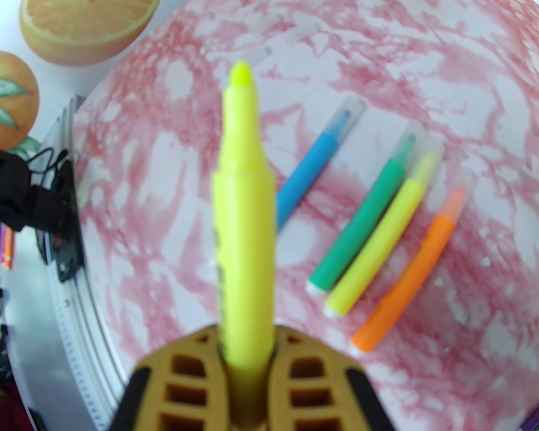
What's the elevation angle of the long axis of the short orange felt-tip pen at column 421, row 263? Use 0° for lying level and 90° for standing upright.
4°
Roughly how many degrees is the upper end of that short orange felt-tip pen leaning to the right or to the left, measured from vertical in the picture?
32° to the right
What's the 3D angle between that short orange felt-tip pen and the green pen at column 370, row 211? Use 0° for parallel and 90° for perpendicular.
2°
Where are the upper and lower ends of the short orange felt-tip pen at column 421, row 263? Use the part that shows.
column 468, row 169 and column 358, row 348
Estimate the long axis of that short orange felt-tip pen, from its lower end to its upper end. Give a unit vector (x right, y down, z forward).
[0.61, -0.80, 0.03]
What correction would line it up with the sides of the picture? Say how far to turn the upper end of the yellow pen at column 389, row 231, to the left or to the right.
turn it 32° to the left
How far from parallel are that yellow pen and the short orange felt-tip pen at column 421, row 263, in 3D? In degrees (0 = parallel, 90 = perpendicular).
3°
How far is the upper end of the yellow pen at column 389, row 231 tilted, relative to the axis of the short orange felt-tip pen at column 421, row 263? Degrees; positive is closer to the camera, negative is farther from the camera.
3
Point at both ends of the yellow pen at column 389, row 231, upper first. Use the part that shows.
column 438, row 139 and column 328, row 316
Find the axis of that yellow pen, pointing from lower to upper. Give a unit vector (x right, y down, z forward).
[0.58, -0.81, -0.01]
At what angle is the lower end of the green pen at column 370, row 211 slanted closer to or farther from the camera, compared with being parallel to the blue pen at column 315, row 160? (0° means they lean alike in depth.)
1° farther from the camera
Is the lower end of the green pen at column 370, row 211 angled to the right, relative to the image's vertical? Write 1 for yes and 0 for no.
0
